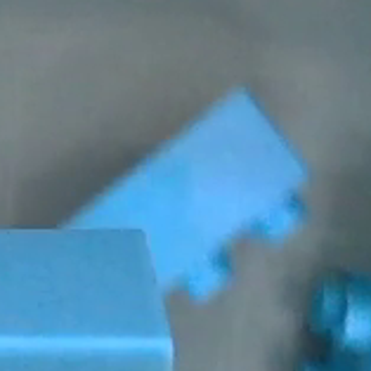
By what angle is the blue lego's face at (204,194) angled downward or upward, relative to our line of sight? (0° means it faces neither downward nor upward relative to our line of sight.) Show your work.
Normal (right, down, forward): (0.05, -0.12, -0.99)
Result: 7 degrees upward

